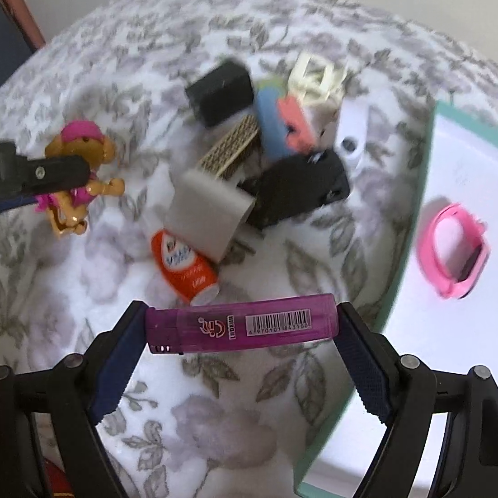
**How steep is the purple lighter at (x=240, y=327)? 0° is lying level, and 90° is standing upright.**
8 deg

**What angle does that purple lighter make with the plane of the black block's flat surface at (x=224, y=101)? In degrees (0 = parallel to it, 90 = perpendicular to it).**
24 deg

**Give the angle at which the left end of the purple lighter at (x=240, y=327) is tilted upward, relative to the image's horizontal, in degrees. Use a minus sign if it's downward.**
-6

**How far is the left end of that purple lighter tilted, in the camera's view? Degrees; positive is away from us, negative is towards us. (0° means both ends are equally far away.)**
0

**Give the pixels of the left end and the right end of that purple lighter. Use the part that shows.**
(x=142, y=334) and (x=337, y=312)

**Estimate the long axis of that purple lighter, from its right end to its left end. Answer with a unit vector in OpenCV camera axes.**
x=-0.99, y=0.11, z=-0.06

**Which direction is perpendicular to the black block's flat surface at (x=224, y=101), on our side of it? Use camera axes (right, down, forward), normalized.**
x=0.52, y=0.78, z=-0.35

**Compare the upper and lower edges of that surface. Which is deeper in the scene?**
the lower edge

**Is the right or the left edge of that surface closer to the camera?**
the left edge

